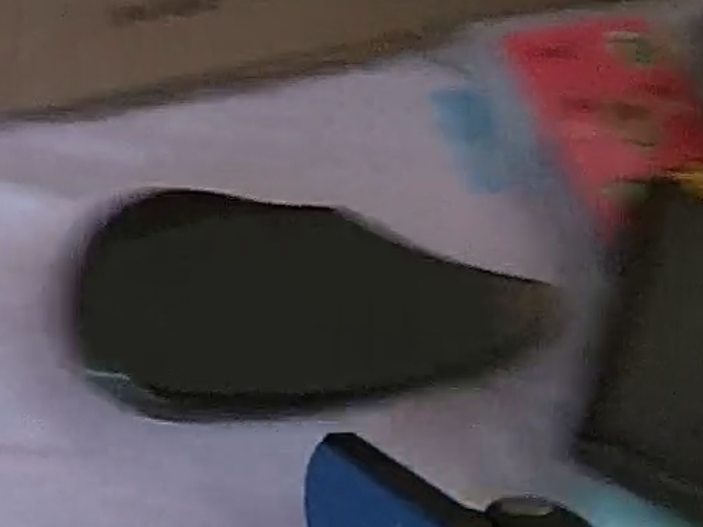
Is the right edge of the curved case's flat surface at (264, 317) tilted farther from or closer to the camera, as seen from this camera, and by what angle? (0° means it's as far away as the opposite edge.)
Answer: 13° farther
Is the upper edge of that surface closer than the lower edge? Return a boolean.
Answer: False
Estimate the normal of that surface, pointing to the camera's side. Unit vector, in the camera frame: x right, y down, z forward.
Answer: [0.27, -0.45, -0.85]
